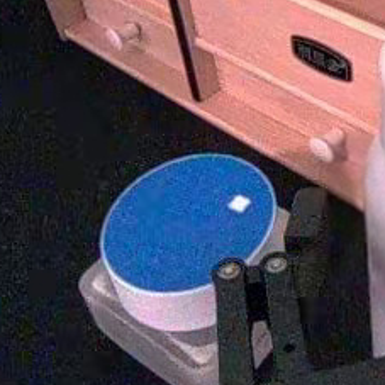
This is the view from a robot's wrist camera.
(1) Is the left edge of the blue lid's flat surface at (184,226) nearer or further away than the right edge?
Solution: further away
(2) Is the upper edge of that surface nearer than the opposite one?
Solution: no
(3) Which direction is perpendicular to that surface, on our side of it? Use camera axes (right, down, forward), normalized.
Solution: [-0.23, -0.64, -0.73]
